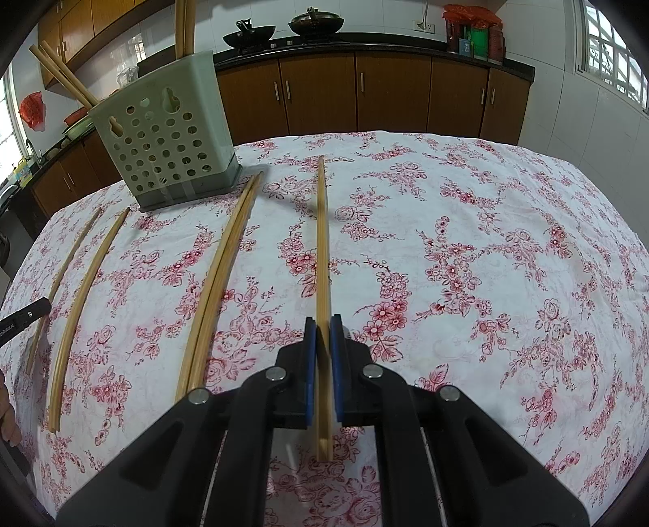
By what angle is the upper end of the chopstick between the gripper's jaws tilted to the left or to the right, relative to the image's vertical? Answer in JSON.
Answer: {"direction": "left", "degrees": 1}
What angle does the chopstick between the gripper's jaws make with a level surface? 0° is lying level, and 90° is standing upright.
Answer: 0°
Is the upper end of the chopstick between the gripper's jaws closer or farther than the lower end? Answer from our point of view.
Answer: Farther
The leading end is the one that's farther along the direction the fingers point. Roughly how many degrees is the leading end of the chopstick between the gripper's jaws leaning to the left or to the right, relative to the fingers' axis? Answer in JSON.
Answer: {"direction": "none", "degrees": 0}
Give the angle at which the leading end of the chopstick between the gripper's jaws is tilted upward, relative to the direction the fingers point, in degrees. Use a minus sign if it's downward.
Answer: 35
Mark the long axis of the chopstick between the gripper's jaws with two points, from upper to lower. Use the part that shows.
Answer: (322, 156) and (324, 461)
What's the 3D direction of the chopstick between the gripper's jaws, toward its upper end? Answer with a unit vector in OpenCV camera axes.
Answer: [-0.01, -0.76, 0.65]
